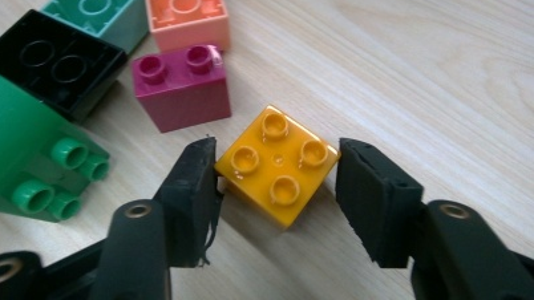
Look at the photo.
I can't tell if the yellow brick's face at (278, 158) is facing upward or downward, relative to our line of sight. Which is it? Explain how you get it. Normal (right, down, forward): x=0.02, y=-0.30, z=-0.95
Result: Up.
